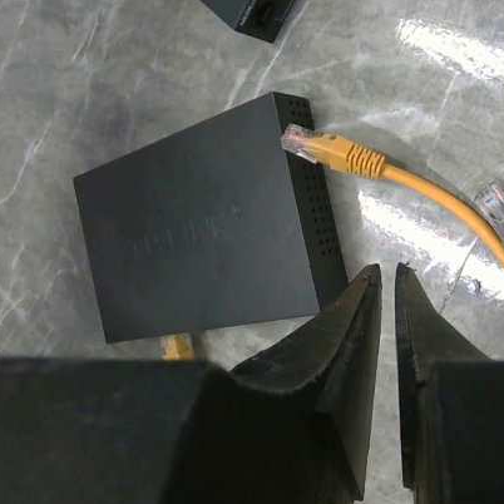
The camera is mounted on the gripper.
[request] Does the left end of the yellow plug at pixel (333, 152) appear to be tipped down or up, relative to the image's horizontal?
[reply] up
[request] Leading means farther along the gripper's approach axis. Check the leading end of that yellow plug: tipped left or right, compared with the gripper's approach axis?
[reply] left
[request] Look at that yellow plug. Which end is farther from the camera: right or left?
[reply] left
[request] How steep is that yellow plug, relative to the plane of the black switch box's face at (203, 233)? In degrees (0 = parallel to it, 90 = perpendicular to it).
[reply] 18°
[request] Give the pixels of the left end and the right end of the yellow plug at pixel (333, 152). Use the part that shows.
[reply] (282, 135) and (383, 169)
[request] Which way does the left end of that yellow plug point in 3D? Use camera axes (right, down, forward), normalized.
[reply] (-0.87, -0.34, 0.34)
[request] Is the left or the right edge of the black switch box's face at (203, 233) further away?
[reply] left
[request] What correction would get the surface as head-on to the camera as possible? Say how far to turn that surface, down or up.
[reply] turn it 9° up
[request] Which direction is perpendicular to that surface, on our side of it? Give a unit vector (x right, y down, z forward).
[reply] (-0.69, 0.13, -0.71)
